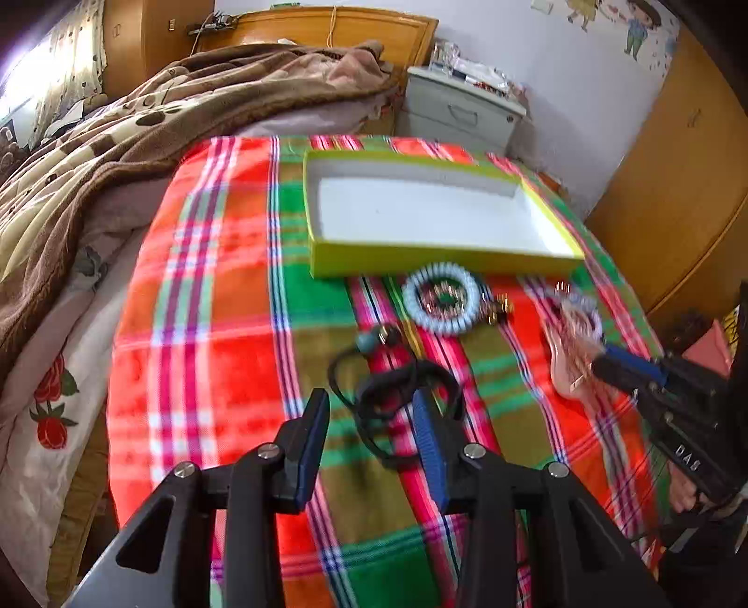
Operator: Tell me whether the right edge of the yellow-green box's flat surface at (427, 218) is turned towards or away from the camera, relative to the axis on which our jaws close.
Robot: Away from the camera.
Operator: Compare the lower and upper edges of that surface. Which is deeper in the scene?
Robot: The upper edge.
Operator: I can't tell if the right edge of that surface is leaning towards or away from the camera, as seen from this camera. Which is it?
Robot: Away from the camera.
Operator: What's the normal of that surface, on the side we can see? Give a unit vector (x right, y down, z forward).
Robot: (0.19, -0.58, -0.79)
